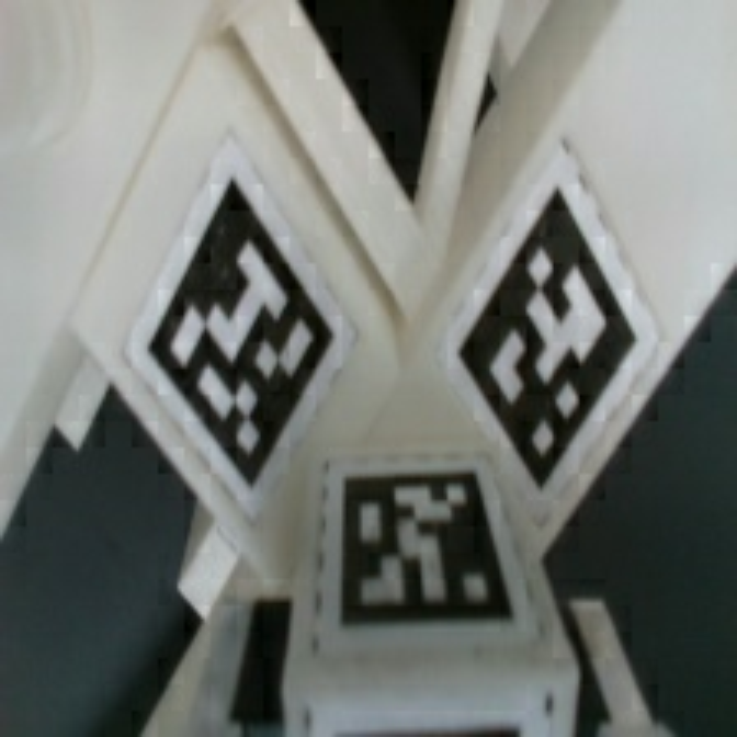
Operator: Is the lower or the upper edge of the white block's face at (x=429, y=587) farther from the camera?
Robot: upper
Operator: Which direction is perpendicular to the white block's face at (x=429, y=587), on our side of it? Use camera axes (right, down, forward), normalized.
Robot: [-0.03, -0.92, -0.39]
